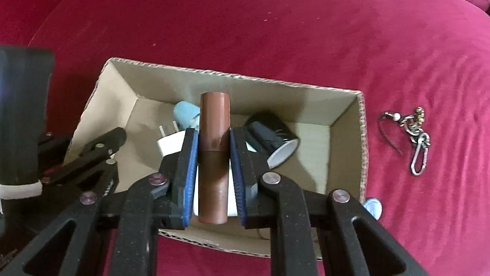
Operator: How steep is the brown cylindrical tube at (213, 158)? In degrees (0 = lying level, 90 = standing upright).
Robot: 14°
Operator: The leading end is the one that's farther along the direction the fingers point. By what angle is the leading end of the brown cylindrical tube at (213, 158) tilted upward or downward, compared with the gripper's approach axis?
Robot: Up by 58°
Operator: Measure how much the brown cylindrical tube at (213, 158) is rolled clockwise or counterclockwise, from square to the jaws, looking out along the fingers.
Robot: CW by 1°
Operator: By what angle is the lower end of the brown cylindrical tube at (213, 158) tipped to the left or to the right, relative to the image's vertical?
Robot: Left by 1°
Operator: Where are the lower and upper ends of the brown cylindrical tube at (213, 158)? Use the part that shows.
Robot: (212, 224) and (215, 91)
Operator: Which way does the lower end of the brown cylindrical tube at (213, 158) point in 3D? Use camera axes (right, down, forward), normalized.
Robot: (0.00, 1.00, -0.03)
